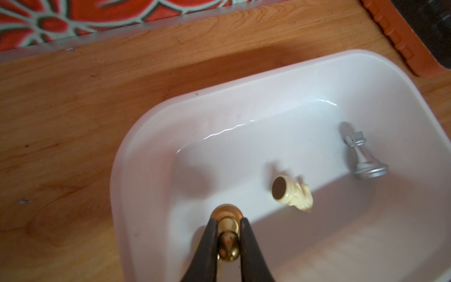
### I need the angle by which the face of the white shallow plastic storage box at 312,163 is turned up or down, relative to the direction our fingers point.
up by 40 degrees

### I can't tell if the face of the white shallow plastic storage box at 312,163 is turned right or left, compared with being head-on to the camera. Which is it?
right

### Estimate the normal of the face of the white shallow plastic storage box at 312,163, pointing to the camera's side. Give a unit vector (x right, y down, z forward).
[0.14, -0.20, -0.97]

